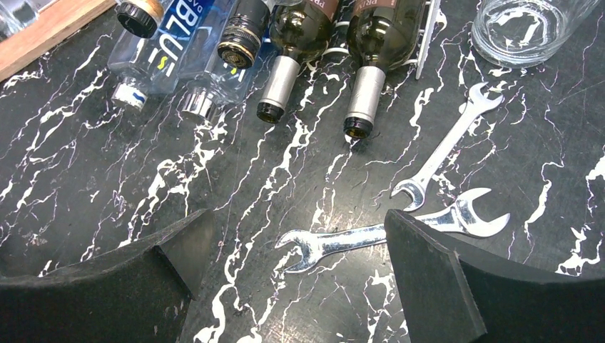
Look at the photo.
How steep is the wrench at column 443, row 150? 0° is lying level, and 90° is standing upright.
1 degree
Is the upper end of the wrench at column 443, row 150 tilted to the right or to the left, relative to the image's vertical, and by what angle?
37 degrees to the right
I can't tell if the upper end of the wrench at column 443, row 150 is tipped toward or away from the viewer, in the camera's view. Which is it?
away from the viewer
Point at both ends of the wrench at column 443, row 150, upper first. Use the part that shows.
column 492, row 85 and column 400, row 207
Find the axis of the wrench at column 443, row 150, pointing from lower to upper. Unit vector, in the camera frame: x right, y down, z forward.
x=0.64, y=-0.75, z=0.16
